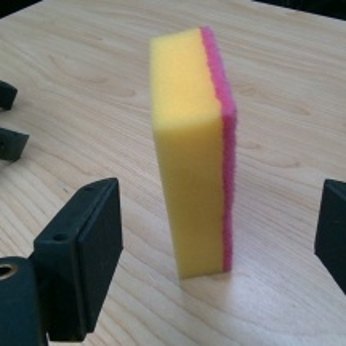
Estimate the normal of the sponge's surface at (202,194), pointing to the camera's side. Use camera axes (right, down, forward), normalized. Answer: (0.05, 0.71, -0.70)
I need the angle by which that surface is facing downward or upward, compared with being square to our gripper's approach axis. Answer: 31° down
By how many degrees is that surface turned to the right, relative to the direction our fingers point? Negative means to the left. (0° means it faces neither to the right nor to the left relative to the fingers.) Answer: 6
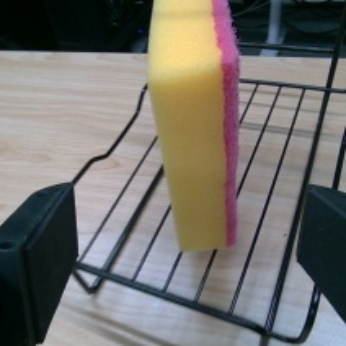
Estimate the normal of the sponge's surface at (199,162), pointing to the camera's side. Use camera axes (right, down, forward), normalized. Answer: (-0.02, 0.71, -0.70)
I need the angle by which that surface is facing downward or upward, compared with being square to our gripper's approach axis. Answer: 31° down
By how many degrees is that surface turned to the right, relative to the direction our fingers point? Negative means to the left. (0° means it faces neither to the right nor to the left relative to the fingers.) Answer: -3
